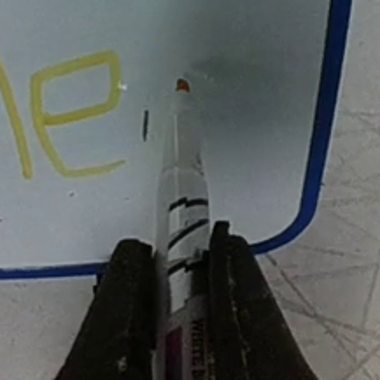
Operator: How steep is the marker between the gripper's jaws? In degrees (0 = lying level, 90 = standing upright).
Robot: 43 deg
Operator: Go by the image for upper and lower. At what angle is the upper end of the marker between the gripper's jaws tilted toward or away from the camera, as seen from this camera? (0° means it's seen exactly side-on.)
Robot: 56 deg away
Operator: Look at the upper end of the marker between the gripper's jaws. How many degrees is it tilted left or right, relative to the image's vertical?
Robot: 1 deg right
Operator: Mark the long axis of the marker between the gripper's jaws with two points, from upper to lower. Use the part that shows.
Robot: <184, 79> and <181, 379>
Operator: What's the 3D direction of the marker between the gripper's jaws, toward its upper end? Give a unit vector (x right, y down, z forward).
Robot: x=-0.01, y=-0.57, z=0.82
